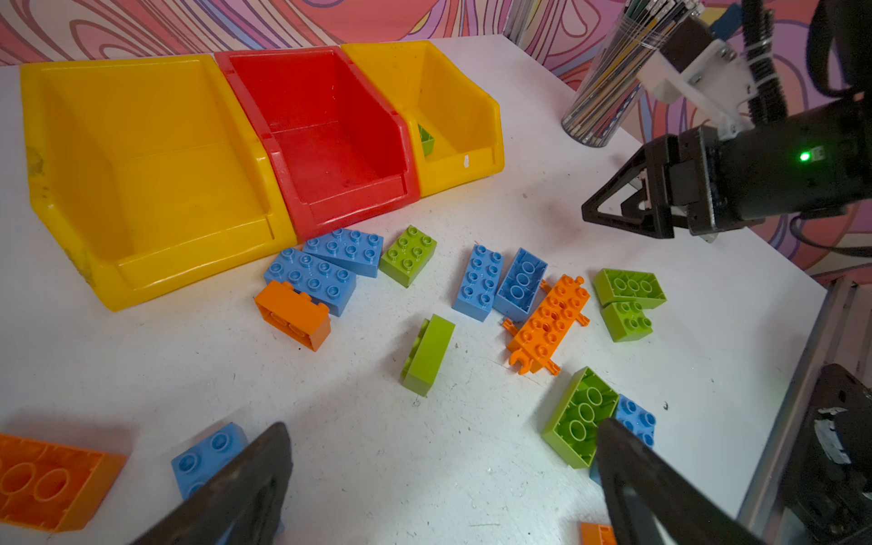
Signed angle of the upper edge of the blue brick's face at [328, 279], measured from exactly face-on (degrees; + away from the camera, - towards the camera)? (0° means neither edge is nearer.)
32
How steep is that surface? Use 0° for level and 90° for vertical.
1°
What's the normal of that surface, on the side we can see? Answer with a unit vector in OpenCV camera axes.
(0.20, -0.55, -0.81)
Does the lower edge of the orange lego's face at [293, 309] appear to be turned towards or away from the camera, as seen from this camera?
Towards the camera
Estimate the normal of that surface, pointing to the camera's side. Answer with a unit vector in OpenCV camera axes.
(0.23, -0.54, -0.81)
